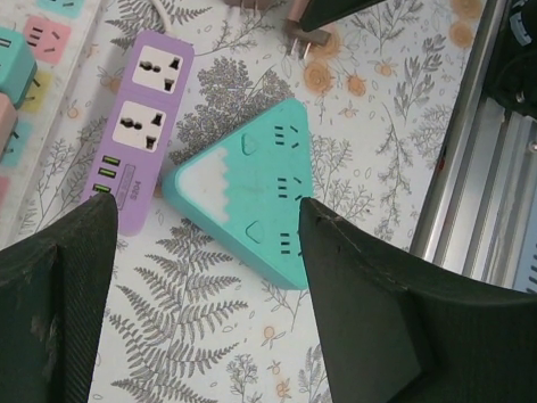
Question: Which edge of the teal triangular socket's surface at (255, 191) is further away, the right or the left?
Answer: right

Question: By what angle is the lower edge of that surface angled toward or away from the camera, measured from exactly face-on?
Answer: toward by 10 deg

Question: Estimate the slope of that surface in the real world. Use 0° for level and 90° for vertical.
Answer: 11 deg

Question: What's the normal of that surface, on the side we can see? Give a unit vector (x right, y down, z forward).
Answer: [0.50, -0.13, -0.85]

